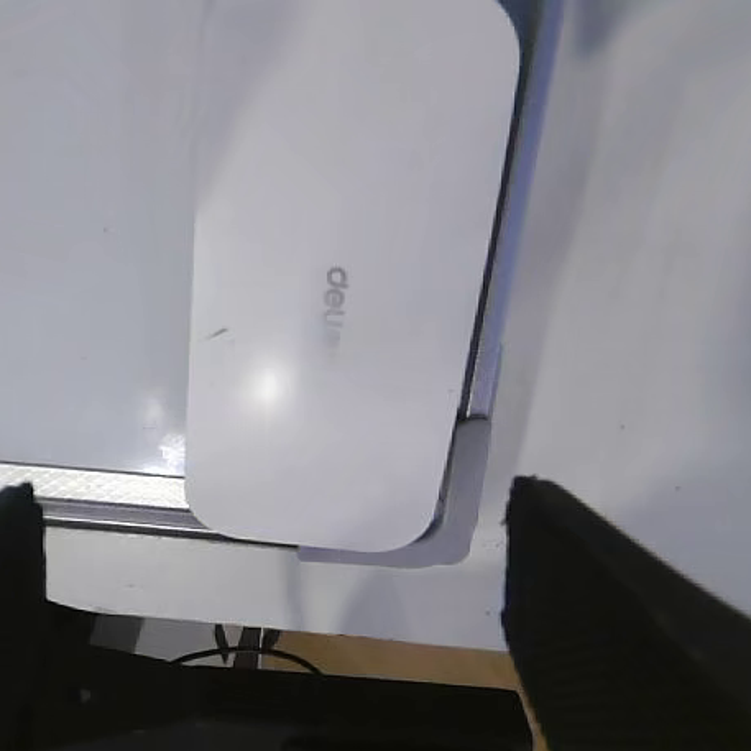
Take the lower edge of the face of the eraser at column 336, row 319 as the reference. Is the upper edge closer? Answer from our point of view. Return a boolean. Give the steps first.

Normal (right, down, forward): (0.09, 0.41, -0.91)
Result: True

